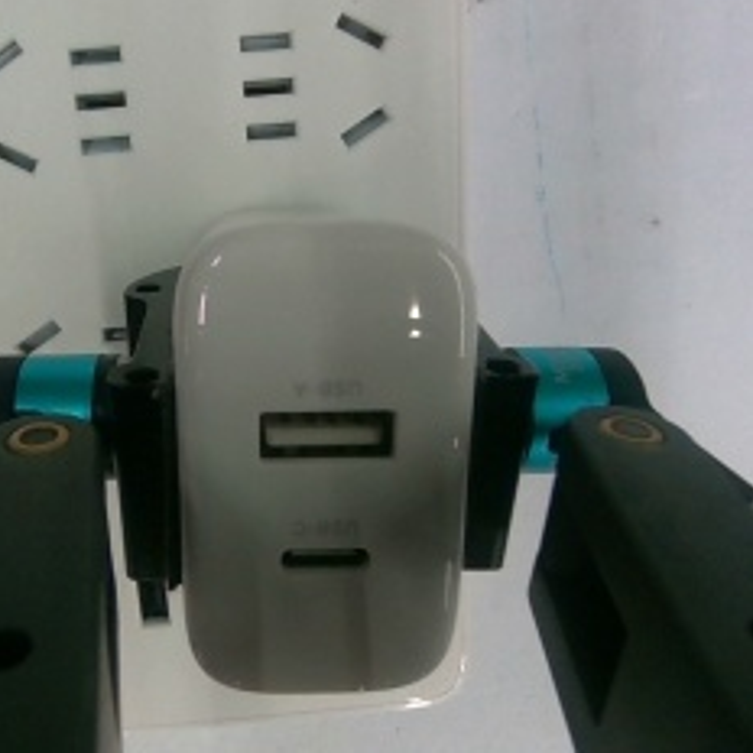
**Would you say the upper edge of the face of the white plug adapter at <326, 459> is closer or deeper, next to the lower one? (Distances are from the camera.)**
closer

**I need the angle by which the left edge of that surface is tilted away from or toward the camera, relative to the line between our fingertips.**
1° away

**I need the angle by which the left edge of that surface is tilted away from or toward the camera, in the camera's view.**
7° toward

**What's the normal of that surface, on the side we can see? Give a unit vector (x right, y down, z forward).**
x=0.17, y=0.28, z=-0.95

